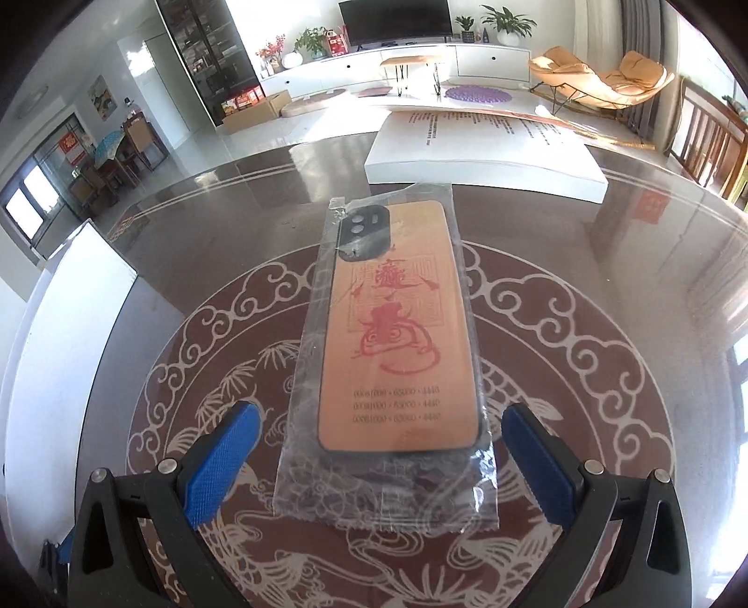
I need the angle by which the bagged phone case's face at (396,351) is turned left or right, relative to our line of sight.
9° left
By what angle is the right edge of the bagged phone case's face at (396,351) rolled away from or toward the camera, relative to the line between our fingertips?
12° toward the camera
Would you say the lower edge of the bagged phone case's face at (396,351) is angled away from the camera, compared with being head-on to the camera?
no
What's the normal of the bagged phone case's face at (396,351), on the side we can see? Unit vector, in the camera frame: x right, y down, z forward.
(-0.21, -0.53, -0.82)
